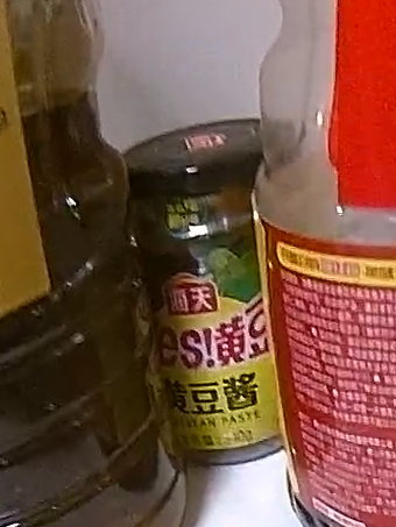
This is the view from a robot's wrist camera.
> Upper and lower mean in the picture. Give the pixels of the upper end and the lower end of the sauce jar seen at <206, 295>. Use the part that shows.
<194, 125> and <228, 465>
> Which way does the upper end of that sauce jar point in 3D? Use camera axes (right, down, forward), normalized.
[-0.13, -0.95, -0.29]
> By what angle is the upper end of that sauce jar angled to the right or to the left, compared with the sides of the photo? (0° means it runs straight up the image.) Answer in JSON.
{"direction": "left", "degrees": 6}
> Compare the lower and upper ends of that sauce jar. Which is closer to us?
upper
